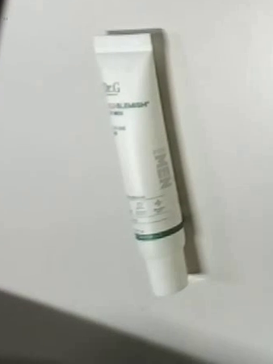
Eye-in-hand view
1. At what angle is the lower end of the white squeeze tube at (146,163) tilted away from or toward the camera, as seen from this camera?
away by 15°
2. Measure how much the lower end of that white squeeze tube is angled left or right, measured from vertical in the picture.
right by 11°
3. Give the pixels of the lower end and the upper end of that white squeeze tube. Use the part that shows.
(172,293) and (121,33)
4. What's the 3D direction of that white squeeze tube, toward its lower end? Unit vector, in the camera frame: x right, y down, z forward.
x=0.20, y=0.94, z=0.27
